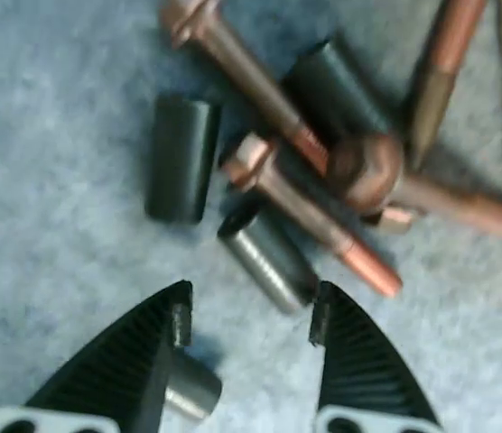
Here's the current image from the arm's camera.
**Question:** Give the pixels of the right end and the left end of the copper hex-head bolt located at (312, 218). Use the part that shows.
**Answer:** (398, 292) and (233, 151)

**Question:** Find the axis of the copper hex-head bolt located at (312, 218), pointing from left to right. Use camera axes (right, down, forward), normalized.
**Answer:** (0.72, 0.57, 0.40)

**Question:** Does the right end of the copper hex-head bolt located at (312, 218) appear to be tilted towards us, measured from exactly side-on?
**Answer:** No

